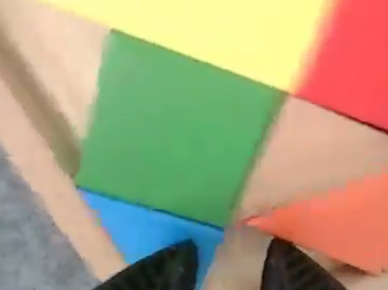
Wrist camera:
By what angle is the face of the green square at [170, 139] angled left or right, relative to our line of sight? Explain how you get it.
Normal (right, down, forward): (-0.05, 0.43, -0.90)
Result: 6 degrees left
